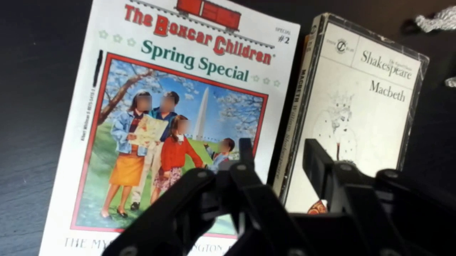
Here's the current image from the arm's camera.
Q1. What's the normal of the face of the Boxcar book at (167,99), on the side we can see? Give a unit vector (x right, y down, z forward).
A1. (0.26, 0.02, -0.97)

